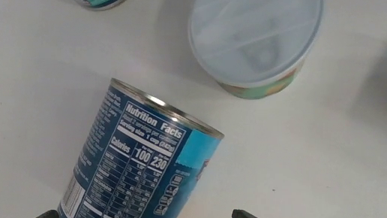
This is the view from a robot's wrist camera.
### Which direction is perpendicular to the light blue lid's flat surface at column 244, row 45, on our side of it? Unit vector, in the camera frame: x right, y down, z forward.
(-0.20, -0.02, -0.98)

